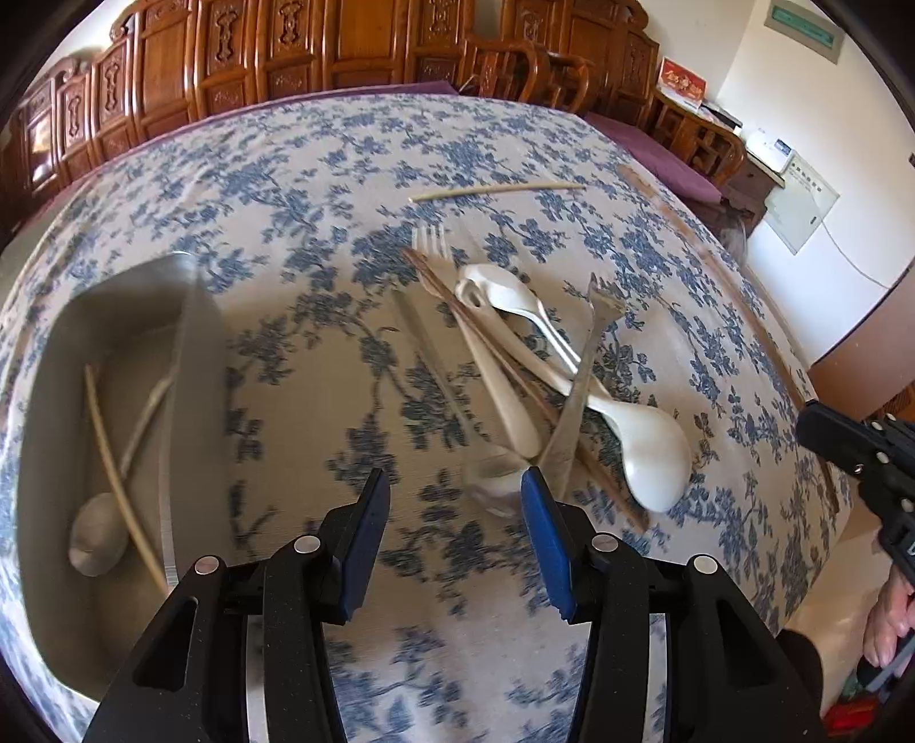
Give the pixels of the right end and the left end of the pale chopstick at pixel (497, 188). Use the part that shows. (585, 185) and (409, 200)
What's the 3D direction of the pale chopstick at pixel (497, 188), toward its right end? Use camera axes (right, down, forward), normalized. [0.87, -0.33, 0.36]
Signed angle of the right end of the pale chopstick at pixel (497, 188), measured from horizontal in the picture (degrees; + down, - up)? -5
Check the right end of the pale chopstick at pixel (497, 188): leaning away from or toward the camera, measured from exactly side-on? Away.
